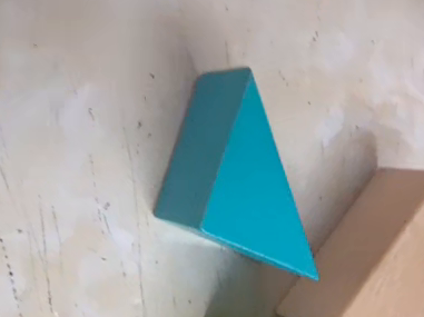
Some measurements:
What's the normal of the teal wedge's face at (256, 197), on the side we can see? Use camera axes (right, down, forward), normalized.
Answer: (0.47, 0.03, -0.88)
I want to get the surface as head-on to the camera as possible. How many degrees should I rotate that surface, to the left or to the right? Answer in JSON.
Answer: {"turn": "left", "degrees": 32}
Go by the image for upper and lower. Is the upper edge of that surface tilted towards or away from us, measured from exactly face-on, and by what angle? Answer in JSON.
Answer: {"direction": "towards", "degrees": 5}
